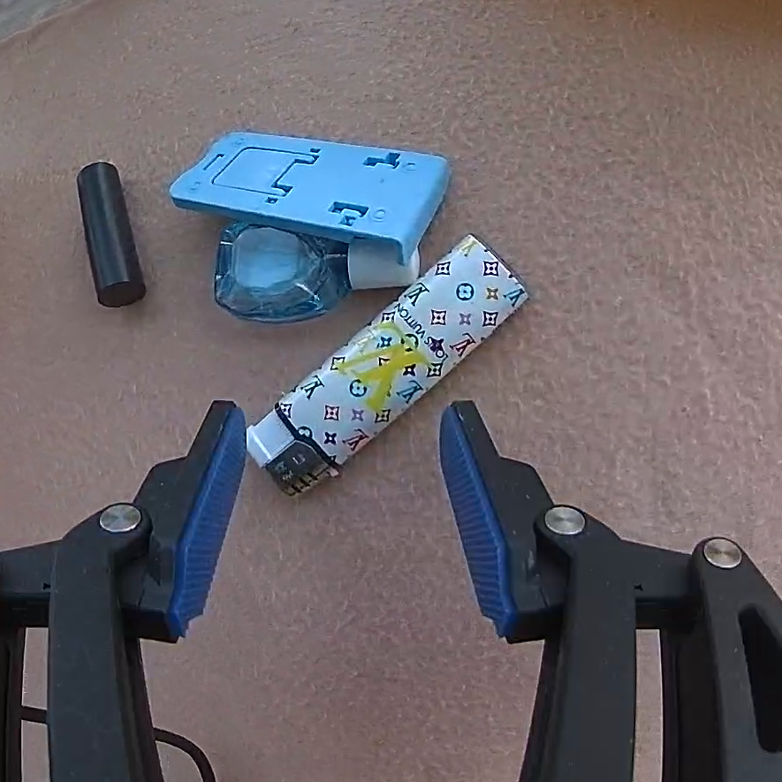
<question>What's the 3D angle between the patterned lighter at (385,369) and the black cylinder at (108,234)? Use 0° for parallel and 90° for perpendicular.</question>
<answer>74°</answer>
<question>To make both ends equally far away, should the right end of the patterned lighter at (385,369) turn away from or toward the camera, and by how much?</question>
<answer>turn it away from the camera by 6°</answer>
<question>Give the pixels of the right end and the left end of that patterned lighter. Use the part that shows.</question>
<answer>(503,261) and (264,471)</answer>
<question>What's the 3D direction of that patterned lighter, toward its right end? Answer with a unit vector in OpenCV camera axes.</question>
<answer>x=0.75, y=-0.65, z=-0.12</answer>
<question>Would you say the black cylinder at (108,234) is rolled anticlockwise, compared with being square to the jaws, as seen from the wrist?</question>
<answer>yes</answer>
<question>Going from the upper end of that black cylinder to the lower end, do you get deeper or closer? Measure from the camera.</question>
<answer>closer</answer>
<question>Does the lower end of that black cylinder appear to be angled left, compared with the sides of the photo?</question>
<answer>no</answer>
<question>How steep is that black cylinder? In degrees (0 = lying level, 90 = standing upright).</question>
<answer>0°</answer>
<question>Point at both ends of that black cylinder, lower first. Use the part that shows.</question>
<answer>(123,305) and (96,162)</answer>
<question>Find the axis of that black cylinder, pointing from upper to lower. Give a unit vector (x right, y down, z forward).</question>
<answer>x=0.39, y=0.91, z=-0.16</answer>
